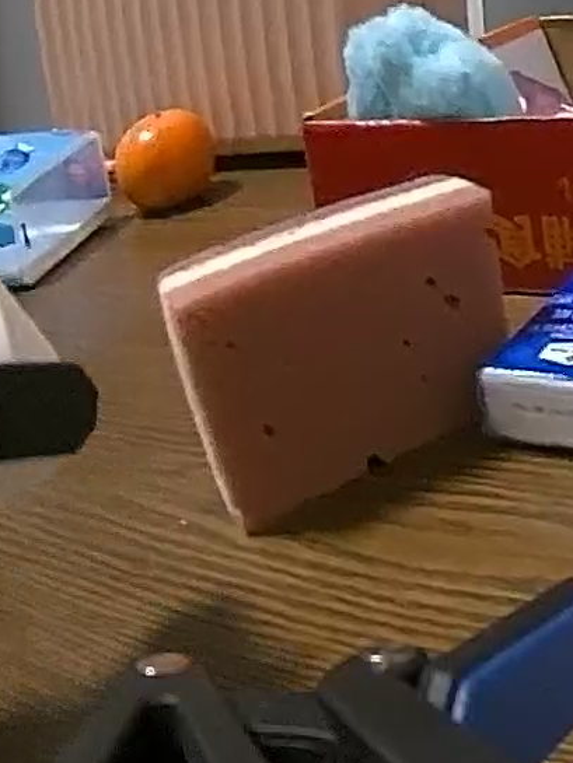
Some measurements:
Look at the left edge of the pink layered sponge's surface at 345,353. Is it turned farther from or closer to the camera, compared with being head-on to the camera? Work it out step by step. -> Normal (right, down, forward): (0.36, 0.32, -0.87)
Result: Closer
